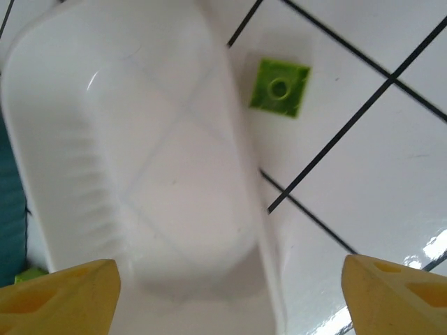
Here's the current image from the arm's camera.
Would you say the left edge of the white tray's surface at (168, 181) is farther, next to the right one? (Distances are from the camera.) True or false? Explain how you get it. Normal (right, down, forward): (-0.31, 0.14, -0.94)
Result: true
